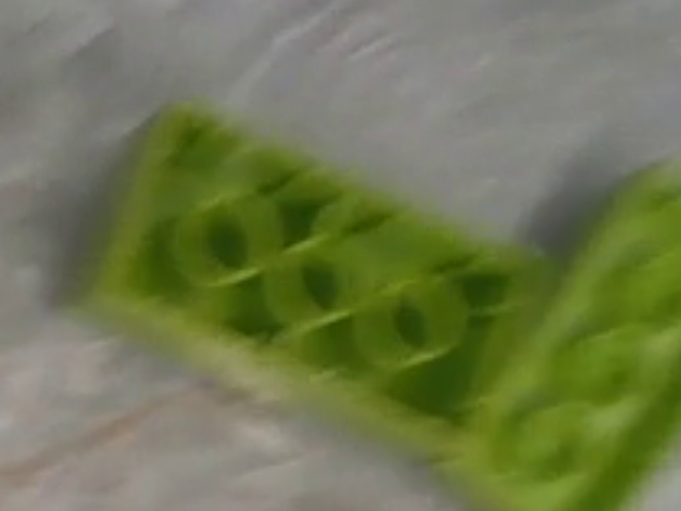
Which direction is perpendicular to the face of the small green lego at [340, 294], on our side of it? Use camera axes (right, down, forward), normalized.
x=0.45, y=-0.13, z=-0.88
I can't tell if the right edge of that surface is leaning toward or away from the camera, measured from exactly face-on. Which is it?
away from the camera
